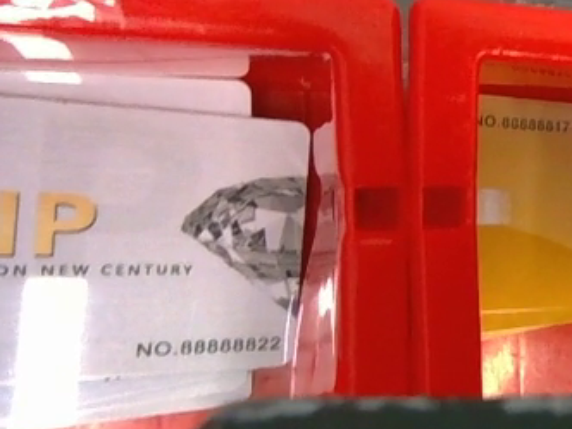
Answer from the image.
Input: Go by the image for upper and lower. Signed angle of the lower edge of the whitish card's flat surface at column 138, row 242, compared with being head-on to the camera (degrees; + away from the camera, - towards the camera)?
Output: 7
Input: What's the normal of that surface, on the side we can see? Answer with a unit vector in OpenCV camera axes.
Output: (0.03, 0.10, -0.99)
